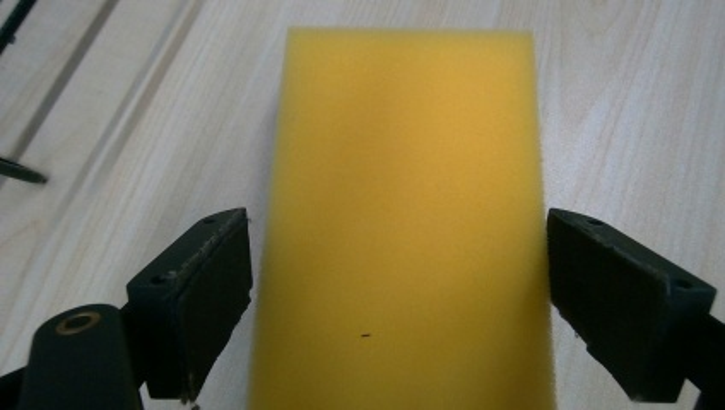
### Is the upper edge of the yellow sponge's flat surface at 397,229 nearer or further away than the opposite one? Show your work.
Normal (right, down, forward): x=-0.03, y=-0.23, z=-0.97
Result: further away

